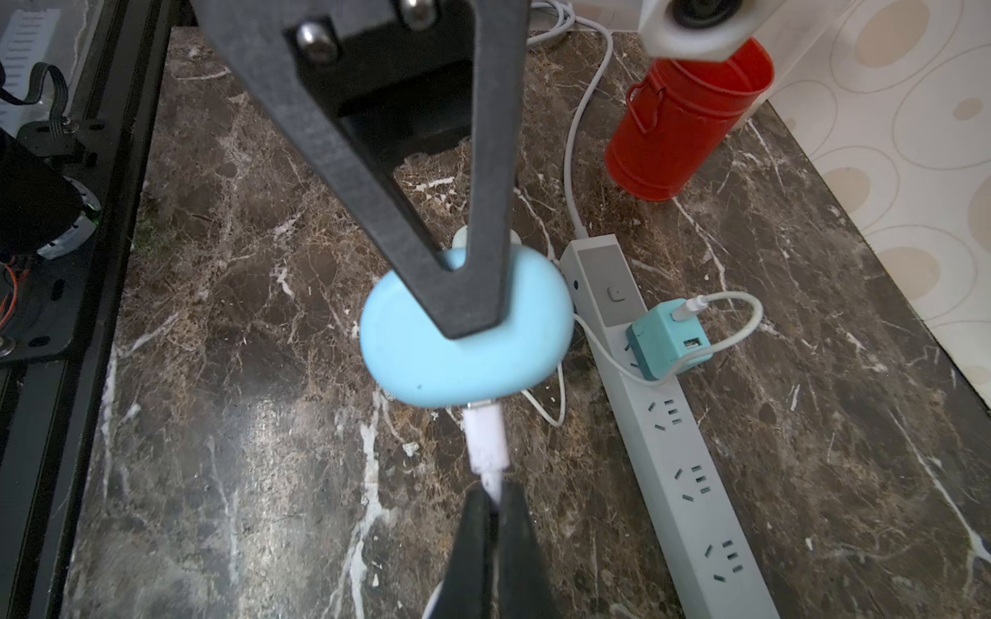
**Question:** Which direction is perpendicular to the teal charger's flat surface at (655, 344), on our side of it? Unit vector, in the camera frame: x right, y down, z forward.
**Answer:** (-0.95, 0.18, -0.25)

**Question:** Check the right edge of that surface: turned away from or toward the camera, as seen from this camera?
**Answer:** toward the camera

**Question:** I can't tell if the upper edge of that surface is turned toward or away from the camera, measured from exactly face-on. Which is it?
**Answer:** toward the camera

